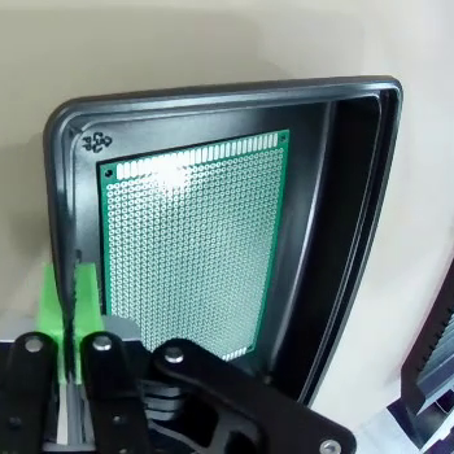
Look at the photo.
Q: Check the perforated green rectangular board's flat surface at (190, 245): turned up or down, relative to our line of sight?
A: down
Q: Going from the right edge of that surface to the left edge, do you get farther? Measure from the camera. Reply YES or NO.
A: NO
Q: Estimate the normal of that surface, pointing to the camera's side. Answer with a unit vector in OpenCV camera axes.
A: x=0.53, y=0.48, z=-0.70
